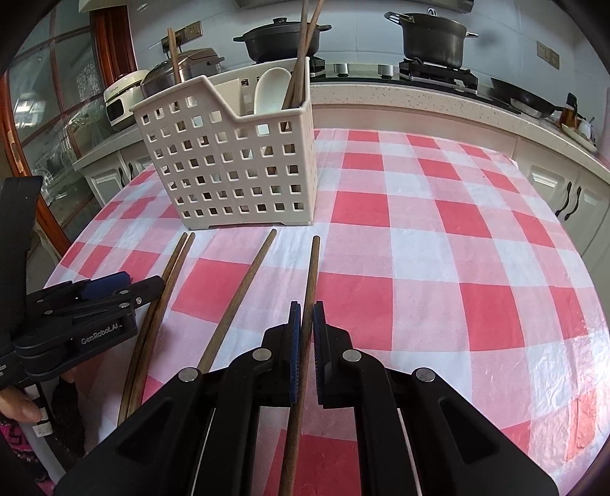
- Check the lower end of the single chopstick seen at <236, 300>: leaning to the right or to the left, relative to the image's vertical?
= Left.
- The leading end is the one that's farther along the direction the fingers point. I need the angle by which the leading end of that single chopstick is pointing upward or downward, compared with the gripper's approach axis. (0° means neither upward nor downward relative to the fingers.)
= 34° up.
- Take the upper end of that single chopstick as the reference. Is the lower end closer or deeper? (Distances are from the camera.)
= Closer.
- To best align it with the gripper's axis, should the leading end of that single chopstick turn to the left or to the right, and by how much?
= Turn it 20° left.
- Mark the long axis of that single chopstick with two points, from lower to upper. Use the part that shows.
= <201, 371> and <275, 229>
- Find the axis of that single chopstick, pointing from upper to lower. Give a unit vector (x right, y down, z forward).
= x=-0.30, y=0.71, z=-0.64
